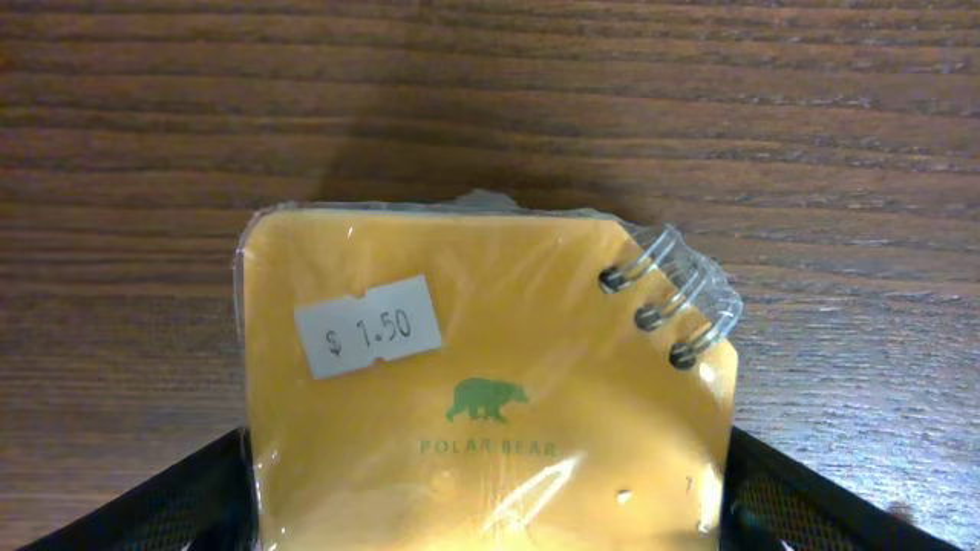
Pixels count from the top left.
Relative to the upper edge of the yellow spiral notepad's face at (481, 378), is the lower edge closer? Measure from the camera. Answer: nope
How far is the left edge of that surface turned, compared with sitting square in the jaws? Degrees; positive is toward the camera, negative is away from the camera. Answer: 2
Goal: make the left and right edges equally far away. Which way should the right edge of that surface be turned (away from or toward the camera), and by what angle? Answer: turn it toward the camera by 1 degree
